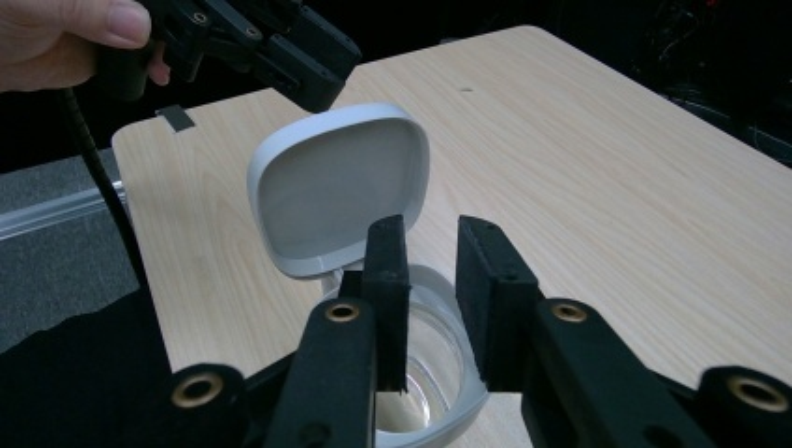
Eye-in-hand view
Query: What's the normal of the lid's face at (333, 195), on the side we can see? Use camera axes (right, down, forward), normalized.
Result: x=0.42, y=0.68, z=-0.60
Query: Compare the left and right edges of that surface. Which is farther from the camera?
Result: right
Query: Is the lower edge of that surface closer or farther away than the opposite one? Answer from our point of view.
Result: farther away
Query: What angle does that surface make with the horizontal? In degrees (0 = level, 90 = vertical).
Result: 88°
